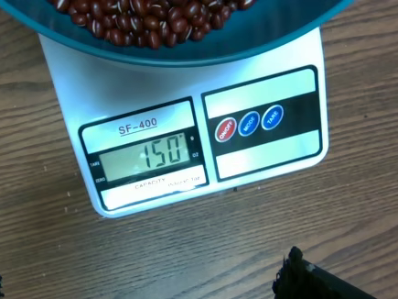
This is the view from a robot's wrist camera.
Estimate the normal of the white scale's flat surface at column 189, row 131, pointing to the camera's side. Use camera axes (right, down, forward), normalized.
[0.22, 0.24, -0.95]
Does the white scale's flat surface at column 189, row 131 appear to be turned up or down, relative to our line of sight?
Down.
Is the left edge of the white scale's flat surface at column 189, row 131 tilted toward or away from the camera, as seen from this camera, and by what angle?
12 degrees toward.
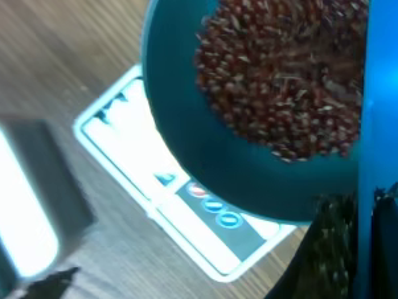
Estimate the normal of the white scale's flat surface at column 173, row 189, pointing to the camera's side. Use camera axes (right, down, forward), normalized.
[-0.33, 0.25, -0.91]
